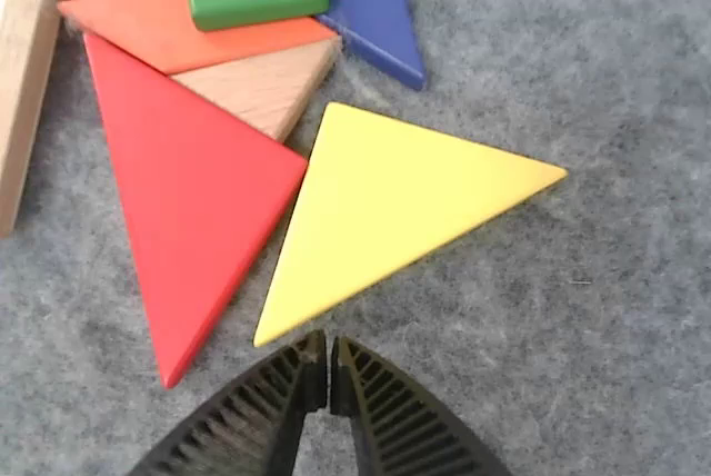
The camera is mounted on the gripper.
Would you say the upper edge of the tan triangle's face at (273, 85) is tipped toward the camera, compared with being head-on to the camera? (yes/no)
no
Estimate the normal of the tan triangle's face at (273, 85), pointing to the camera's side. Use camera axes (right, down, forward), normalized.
(-0.07, -0.14, -0.99)
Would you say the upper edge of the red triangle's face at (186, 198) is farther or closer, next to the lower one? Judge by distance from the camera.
farther
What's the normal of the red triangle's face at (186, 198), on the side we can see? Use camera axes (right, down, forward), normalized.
(0.01, -0.13, -0.99)
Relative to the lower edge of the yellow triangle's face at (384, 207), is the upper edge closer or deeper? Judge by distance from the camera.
deeper
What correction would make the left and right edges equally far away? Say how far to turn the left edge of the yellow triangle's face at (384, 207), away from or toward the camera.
turn it away from the camera by 6°
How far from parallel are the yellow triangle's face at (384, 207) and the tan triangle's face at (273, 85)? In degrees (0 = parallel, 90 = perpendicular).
7°
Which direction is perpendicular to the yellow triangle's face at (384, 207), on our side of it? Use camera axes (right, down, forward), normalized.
(0.05, -0.15, -0.99)
